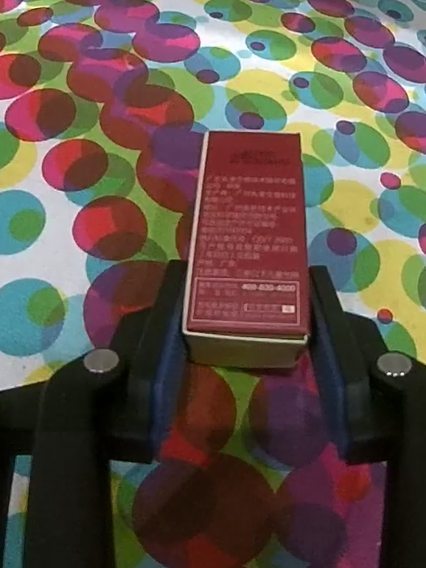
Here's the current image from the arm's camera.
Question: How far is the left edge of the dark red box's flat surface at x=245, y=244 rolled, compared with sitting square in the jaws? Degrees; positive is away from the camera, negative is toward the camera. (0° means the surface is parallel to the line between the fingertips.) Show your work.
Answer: Normal (right, down, forward): (-0.05, -0.40, -0.91)
Line between the fingertips: (1.00, 0.01, -0.06)
Result: 0

